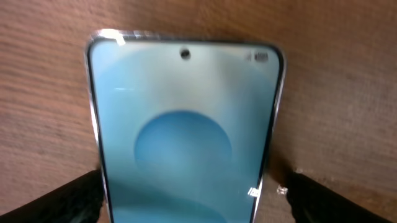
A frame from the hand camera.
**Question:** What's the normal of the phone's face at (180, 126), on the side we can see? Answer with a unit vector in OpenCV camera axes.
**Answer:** x=0.03, y=0.33, z=-0.94

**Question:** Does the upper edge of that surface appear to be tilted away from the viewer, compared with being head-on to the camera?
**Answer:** No

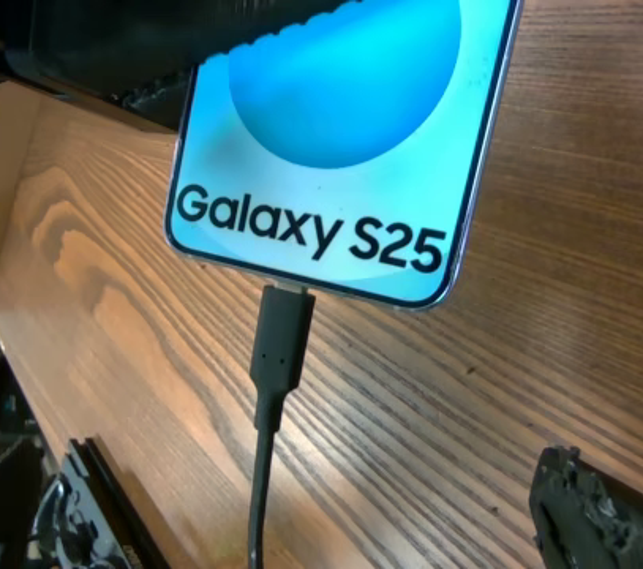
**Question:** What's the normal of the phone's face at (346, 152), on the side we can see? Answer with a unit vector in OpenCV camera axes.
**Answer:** x=-0.29, y=0.01, z=-0.96

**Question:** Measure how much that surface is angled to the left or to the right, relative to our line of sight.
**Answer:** To the left by 15 degrees

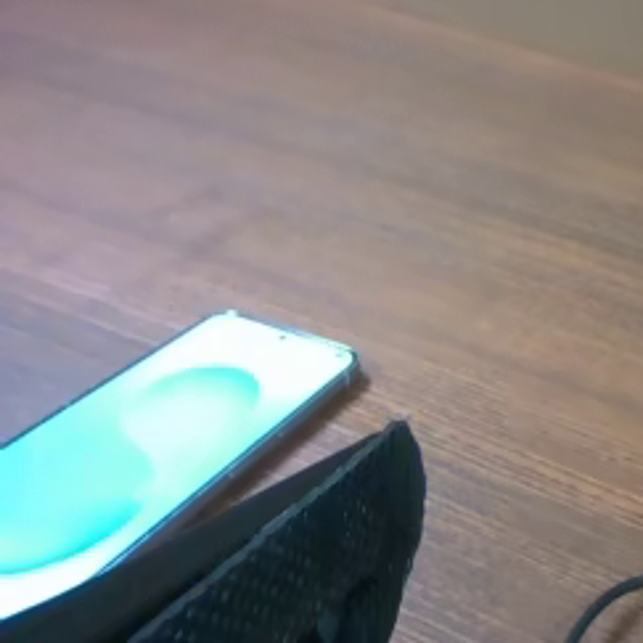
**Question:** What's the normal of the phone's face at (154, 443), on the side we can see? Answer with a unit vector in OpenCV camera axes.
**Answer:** x=-0.14, y=-0.79, z=-0.60

